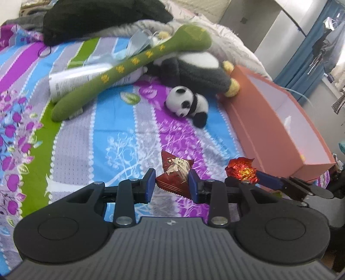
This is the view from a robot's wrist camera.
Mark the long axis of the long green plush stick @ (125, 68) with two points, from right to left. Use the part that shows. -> (207, 31) and (52, 119)
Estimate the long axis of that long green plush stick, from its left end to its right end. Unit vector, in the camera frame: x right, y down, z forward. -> (0.69, -0.63, 0.37)
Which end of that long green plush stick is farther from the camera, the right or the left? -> Right.
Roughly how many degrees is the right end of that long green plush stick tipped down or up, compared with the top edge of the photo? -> Up by 30 degrees.
